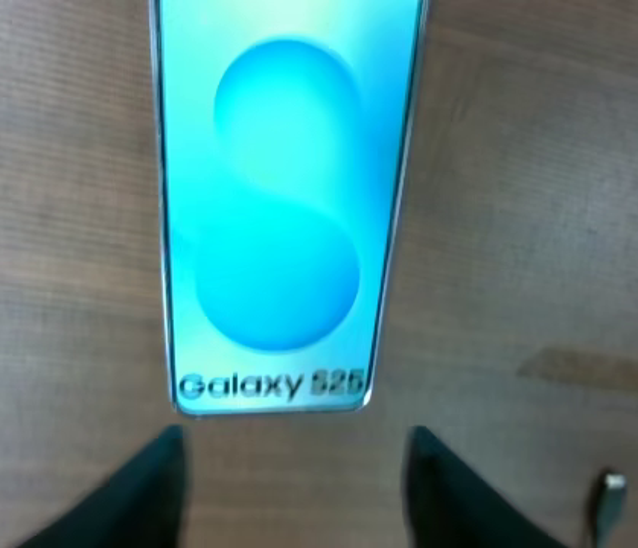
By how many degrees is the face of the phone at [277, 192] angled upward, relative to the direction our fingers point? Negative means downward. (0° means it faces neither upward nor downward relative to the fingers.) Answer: 2
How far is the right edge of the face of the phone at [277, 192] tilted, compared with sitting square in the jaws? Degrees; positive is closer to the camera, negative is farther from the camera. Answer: -8
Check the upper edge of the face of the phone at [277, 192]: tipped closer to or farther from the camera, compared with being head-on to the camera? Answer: closer to the camera
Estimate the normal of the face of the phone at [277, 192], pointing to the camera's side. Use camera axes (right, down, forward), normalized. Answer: [0.16, 0.40, -0.90]
